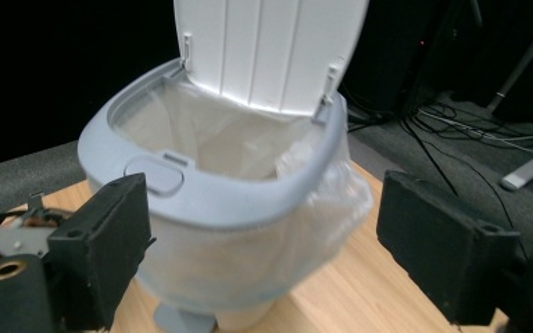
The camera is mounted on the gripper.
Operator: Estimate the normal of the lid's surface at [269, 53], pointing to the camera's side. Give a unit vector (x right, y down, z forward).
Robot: x=-0.32, y=0.56, z=-0.77
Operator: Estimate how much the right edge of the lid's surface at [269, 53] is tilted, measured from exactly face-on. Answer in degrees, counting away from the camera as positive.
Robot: -18
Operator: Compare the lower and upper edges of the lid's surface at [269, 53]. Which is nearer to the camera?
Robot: upper
